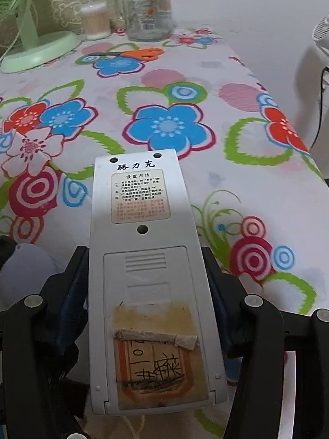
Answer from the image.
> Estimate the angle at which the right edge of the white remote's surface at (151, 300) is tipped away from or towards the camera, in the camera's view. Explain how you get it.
Normal (right, down, forward): x=-0.02, y=-0.58, z=-0.82
Result: towards the camera by 3 degrees
